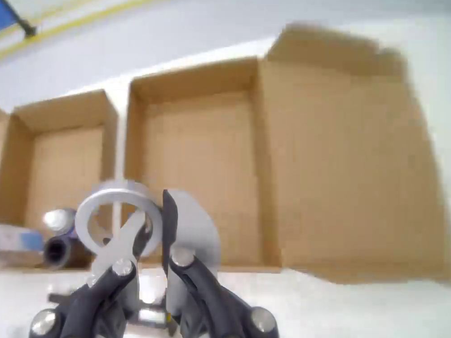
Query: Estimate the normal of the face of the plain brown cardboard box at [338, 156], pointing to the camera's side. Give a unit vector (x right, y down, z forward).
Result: (0.32, -0.39, -0.86)
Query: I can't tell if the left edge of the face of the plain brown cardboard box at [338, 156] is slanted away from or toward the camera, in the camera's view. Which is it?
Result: toward
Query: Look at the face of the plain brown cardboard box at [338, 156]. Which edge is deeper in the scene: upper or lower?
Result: upper
